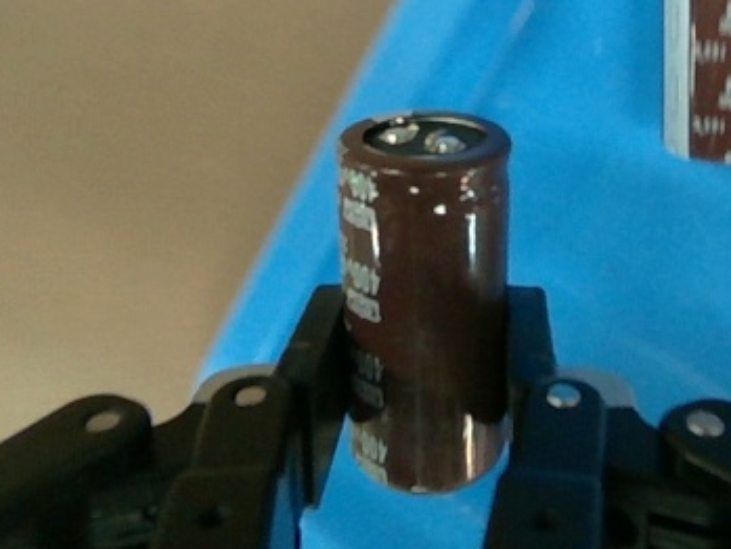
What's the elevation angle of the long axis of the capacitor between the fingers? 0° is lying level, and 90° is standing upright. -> 3 degrees
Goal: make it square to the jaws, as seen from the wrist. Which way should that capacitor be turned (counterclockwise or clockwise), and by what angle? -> Turn it counterclockwise by 2 degrees
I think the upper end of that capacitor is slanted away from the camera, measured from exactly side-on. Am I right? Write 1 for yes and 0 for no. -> 0
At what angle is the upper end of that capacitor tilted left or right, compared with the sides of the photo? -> 0 degrees
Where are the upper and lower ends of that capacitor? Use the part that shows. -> (428, 112) and (430, 493)
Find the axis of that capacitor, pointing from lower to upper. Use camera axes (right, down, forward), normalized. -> x=-0.04, y=-0.88, z=-0.47
